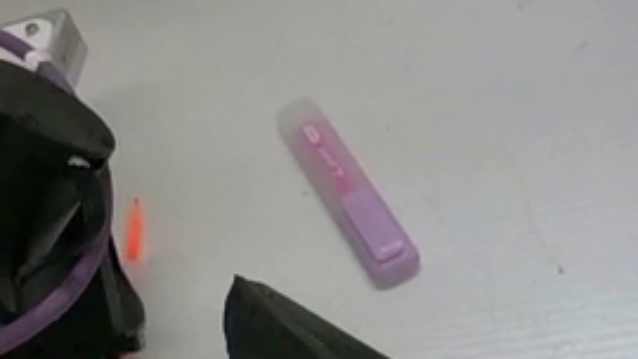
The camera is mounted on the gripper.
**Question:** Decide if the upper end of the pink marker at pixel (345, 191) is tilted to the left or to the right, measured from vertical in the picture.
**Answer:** Left.

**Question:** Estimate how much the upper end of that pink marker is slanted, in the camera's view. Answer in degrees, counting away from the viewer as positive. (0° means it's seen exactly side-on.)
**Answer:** 37

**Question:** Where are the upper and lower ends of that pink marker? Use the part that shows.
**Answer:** (289, 105) and (403, 280)

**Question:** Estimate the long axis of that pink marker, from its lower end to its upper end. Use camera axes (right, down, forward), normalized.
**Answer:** (-0.41, -0.68, 0.61)

